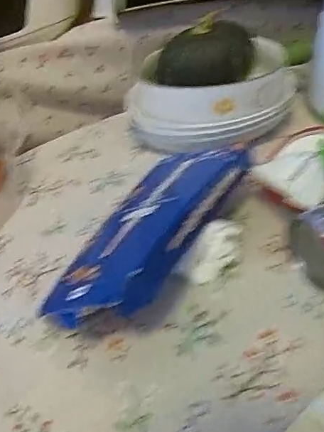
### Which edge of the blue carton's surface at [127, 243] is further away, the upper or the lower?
Upper.

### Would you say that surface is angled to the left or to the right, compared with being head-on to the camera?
Left.

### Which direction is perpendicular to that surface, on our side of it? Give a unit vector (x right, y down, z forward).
x=-0.42, y=-0.82, z=-0.39

